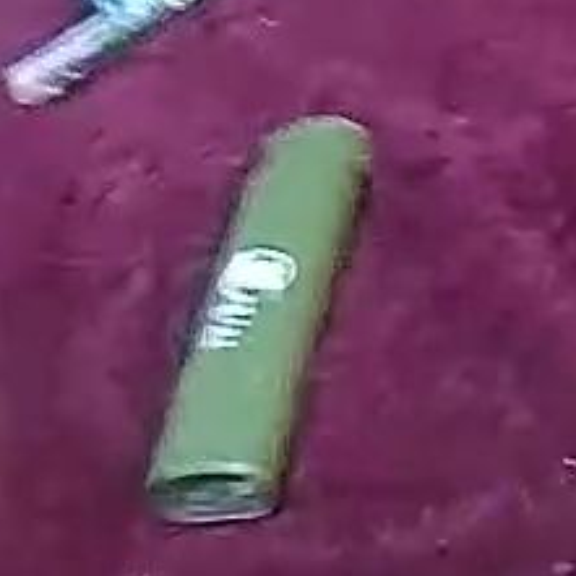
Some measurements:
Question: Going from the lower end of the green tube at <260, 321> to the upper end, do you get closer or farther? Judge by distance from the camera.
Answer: farther

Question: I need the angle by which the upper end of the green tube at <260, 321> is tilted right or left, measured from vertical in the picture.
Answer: 17° right

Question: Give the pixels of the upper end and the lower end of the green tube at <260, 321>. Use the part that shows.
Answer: <330, 112> and <201, 533>

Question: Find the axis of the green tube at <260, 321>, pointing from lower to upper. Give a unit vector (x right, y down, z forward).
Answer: (0.22, -0.70, 0.68)

